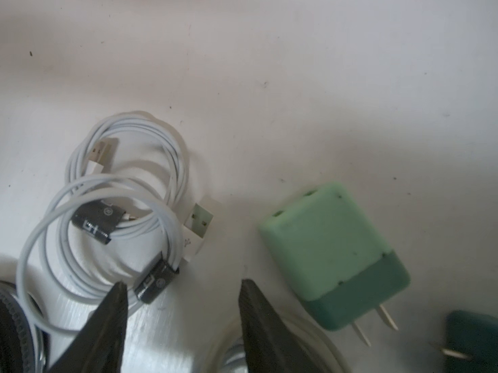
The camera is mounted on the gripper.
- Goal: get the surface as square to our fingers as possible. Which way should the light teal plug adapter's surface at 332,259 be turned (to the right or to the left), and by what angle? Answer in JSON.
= {"turn": "right", "degrees": 9}
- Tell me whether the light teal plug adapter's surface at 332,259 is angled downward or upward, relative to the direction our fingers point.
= up
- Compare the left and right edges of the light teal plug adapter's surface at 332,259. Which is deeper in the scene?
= right
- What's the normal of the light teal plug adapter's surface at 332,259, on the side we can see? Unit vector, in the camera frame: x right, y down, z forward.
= (0.18, -0.16, -0.97)
